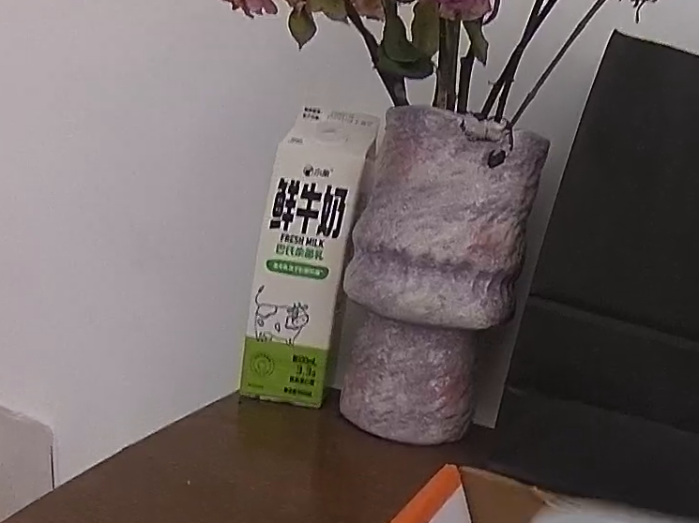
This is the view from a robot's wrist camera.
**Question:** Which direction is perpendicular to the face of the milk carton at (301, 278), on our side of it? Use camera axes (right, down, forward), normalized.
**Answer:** x=-0.17, y=0.08, z=-0.98

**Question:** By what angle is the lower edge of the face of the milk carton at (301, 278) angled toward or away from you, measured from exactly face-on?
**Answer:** Away by 6 deg.

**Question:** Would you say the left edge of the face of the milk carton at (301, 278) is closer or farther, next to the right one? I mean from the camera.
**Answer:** Farther.

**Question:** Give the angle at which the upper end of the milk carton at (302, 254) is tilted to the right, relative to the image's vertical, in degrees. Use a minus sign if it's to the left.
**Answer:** 11

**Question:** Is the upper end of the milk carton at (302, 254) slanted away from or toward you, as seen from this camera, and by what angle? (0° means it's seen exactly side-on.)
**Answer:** Toward by 6 deg.

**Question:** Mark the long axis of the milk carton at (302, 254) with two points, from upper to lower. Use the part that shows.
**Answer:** (336, 109) and (280, 402)

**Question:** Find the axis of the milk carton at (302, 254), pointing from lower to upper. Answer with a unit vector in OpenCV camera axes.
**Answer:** x=0.18, y=-0.98, z=-0.10

